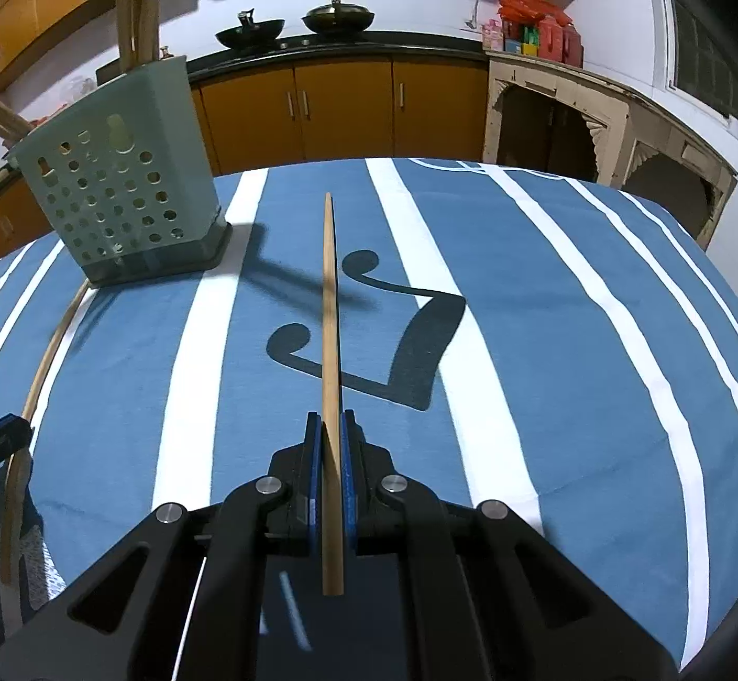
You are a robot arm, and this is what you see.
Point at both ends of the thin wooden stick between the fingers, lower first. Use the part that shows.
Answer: [333, 595] and [329, 193]
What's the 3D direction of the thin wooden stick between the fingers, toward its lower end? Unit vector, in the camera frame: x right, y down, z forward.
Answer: (0.09, 0.76, -0.65)
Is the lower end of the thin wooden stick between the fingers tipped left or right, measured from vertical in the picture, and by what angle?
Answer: Right by 1°.
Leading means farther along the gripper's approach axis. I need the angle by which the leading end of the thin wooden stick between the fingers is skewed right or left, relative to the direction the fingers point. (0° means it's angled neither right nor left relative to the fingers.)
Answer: Left by 1°.
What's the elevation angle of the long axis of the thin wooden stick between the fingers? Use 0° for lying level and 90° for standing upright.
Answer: 2°.
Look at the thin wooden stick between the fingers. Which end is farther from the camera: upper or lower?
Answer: Upper.
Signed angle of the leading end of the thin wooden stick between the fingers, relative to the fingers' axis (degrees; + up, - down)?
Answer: 34
